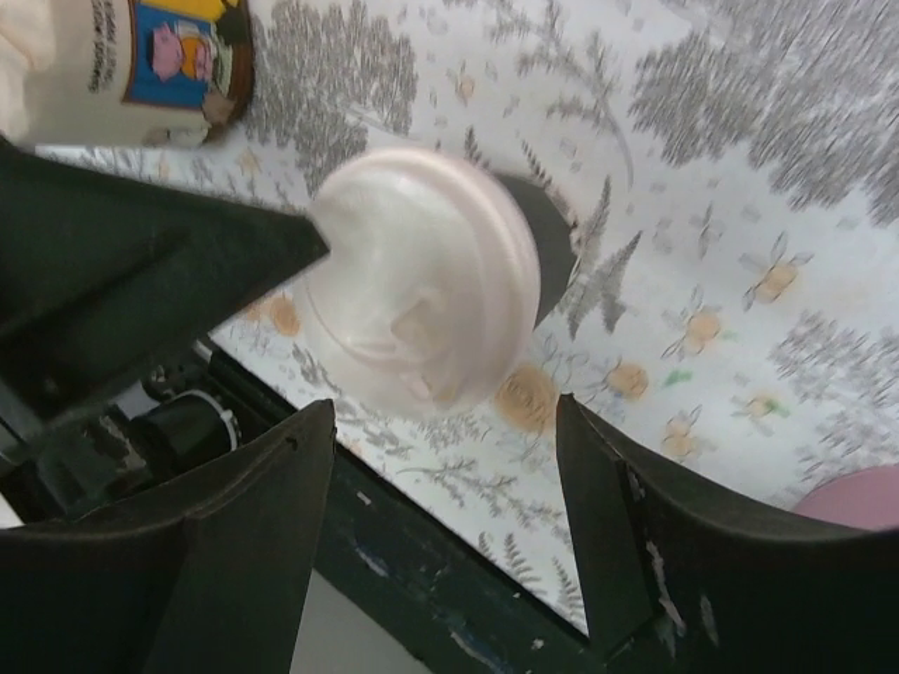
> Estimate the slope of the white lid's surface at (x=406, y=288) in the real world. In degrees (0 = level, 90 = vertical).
2 deg.
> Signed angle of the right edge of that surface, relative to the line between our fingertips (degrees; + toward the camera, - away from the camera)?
28
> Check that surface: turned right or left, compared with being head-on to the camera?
Left.
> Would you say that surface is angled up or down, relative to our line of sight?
Down.
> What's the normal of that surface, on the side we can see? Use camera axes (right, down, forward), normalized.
x=-0.48, y=0.26, z=-0.84
